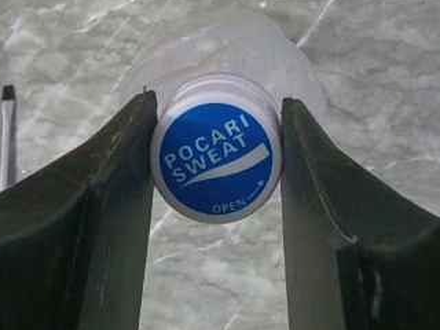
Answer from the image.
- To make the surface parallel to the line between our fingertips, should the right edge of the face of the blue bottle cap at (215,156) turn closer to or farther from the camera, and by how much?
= Turn it 1° closer to the camera.
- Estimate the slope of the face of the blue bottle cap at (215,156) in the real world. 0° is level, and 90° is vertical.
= 4°.
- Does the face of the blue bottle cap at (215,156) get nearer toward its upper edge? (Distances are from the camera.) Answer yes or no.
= Yes.
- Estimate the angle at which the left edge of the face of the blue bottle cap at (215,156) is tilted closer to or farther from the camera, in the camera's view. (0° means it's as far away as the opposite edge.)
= 2° farther from the camera.
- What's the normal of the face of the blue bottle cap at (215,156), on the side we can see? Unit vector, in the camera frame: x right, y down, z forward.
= (-0.03, 0.23, -0.97)
